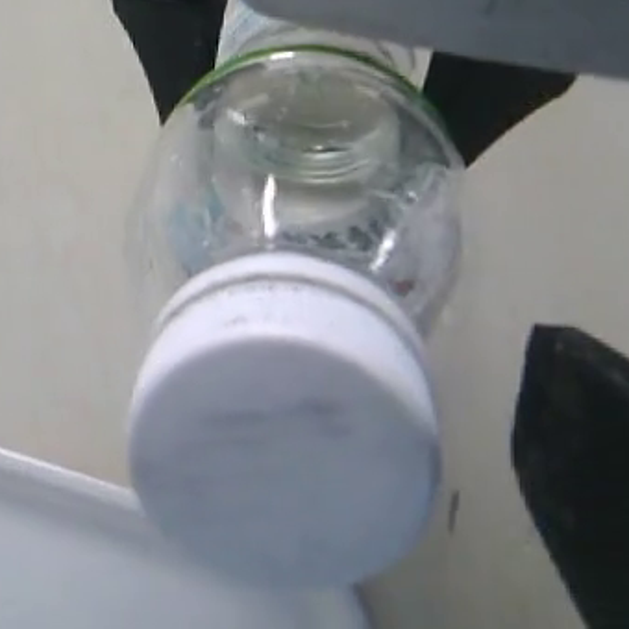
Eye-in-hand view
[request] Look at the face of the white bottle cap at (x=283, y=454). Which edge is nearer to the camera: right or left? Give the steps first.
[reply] Normal (right, down, forward): (-0.10, 0.48, -0.87)
Result: The right edge
